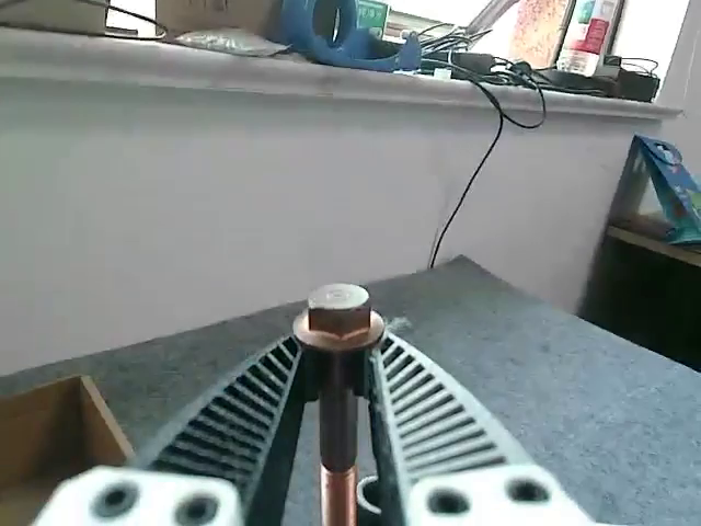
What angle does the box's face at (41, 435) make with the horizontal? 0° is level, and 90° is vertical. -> 89°
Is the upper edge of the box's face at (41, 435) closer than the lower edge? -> yes
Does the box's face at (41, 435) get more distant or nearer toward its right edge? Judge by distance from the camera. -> more distant
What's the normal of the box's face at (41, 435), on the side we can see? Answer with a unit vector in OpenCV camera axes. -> [0.61, 0.41, -0.68]
